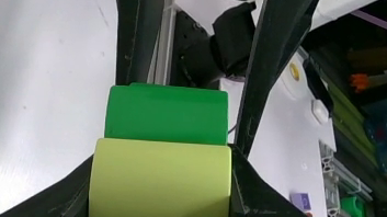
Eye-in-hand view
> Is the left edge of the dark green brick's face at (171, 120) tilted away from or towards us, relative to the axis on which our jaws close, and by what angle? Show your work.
Normal (right, down, forward): x=0.07, y=-0.27, z=-0.96
Line between the fingertips: x=1.00, y=0.01, z=0.04
Result: 2 degrees towards.
